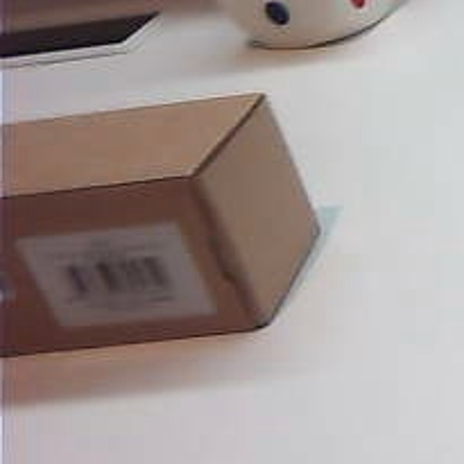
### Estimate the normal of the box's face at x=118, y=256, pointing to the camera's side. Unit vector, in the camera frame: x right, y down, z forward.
[-0.38, 0.53, -0.76]

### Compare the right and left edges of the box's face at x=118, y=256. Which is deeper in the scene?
left

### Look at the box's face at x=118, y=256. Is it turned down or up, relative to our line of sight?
down

